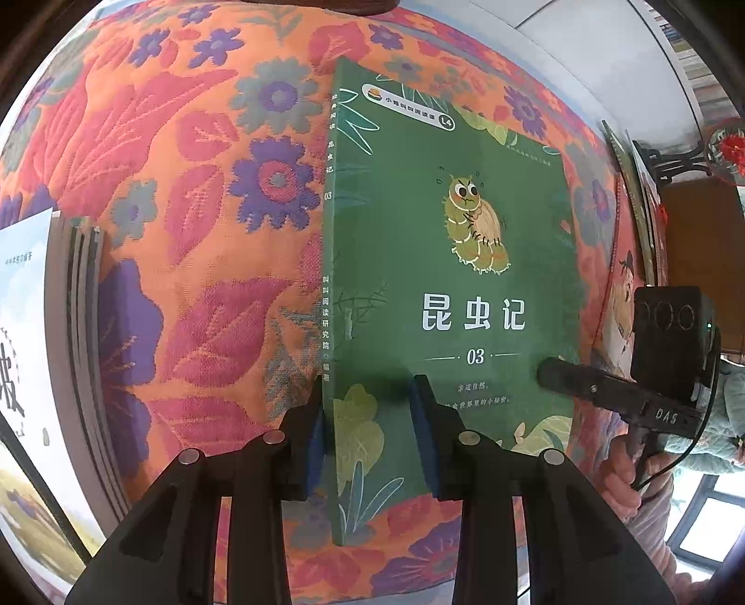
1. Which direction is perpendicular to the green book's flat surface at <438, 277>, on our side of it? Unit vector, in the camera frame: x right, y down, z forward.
[0.31, -0.03, -0.95]
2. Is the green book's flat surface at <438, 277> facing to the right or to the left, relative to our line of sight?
right
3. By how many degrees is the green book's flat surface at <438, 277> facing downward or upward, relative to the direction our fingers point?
16 degrees up
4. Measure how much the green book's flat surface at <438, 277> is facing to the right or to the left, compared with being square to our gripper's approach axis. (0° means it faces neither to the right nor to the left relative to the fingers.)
17 degrees right
